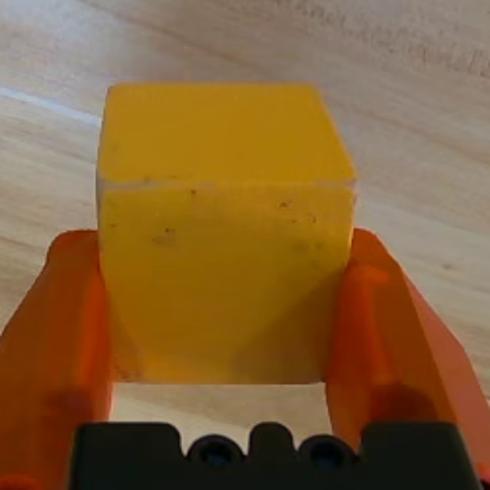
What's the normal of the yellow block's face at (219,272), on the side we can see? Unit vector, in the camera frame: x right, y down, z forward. [0.07, 0.54, -0.84]
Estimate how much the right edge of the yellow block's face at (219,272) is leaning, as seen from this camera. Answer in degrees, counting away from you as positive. 3
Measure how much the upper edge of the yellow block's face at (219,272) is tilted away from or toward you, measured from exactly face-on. toward by 35 degrees
